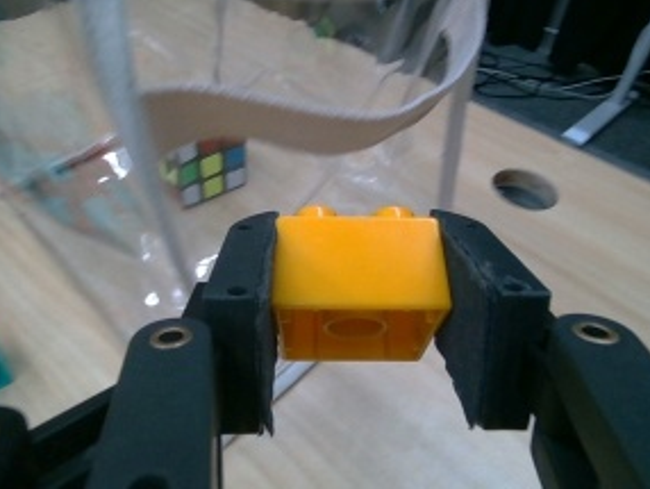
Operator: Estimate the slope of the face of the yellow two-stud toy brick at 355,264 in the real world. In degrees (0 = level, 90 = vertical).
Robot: 11°.
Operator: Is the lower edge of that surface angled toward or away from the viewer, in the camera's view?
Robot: Toward.
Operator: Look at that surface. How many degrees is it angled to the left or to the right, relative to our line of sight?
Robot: 3° right.
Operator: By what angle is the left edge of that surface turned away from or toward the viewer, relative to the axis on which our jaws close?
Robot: 2° away.
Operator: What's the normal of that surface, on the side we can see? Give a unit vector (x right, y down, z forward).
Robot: [0.00, -0.54, -0.84]
